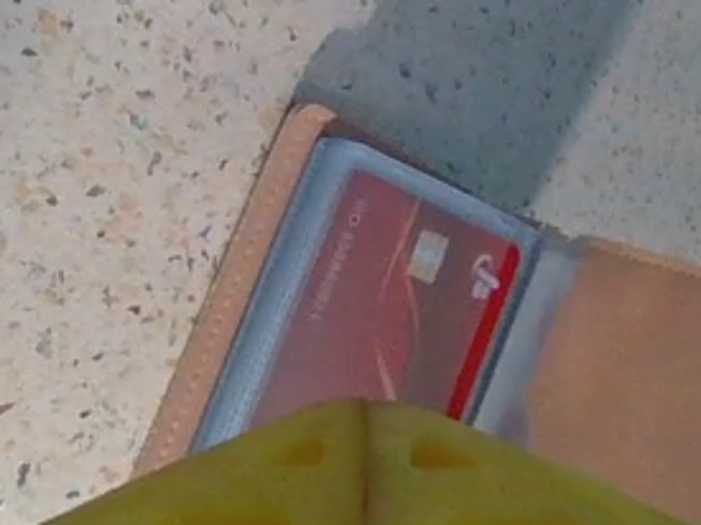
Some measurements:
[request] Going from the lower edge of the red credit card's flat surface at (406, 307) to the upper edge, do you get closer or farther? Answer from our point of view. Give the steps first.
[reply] Normal (right, down, forward): x=0.48, y=0.17, z=-0.86
Result: closer
